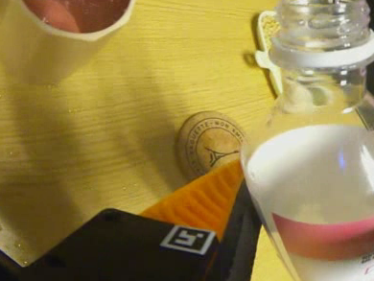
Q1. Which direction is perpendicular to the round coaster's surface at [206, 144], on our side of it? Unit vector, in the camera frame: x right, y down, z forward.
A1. (0.49, -0.22, -0.84)

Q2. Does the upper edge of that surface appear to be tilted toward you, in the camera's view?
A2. No.

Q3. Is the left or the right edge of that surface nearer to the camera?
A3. The left edge.

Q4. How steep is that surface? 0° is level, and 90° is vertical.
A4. 2°.

